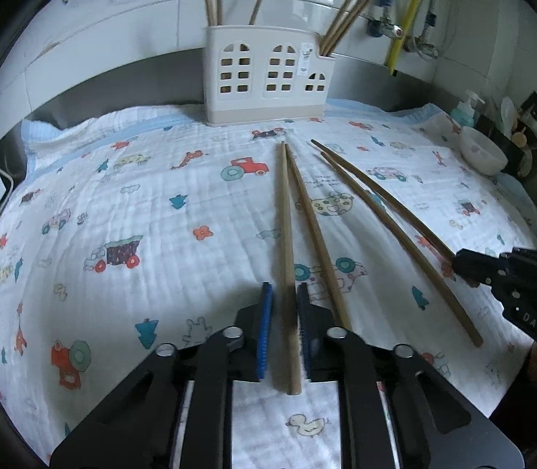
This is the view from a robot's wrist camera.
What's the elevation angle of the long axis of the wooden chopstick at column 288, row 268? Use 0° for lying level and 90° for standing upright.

0°

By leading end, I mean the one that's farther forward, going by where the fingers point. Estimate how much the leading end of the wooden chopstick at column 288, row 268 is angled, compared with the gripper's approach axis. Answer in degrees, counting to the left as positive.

2

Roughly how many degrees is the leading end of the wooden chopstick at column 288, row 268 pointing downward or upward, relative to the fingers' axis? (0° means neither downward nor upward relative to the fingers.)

Upward by 35°

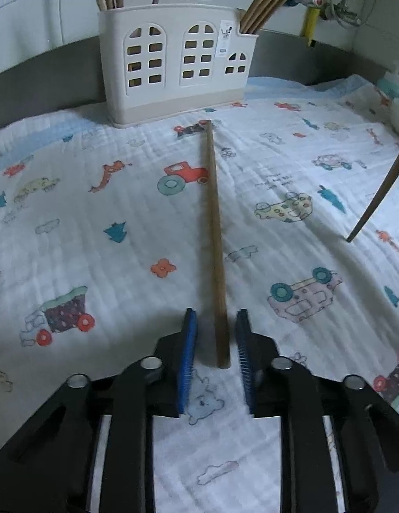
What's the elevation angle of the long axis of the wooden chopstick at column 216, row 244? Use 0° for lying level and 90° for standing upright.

1°

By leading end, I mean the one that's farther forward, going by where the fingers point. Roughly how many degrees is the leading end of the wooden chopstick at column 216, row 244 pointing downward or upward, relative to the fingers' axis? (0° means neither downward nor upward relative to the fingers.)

Upward by 43°

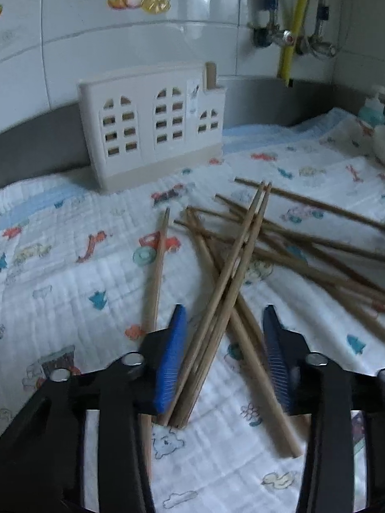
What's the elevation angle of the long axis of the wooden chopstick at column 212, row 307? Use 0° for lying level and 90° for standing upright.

6°

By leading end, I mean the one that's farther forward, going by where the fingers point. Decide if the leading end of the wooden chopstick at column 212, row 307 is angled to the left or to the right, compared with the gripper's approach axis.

To the right

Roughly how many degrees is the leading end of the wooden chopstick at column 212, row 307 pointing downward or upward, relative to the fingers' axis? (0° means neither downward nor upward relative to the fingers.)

Upward by 36°

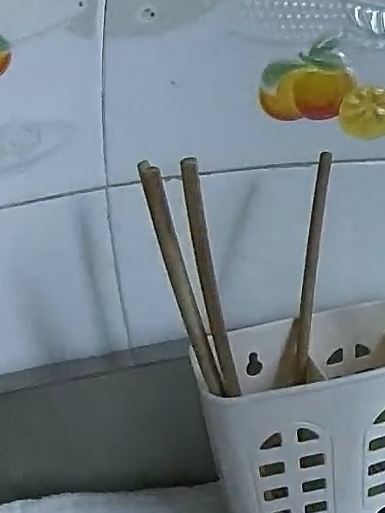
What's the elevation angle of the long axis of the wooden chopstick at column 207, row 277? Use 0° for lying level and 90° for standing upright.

84°

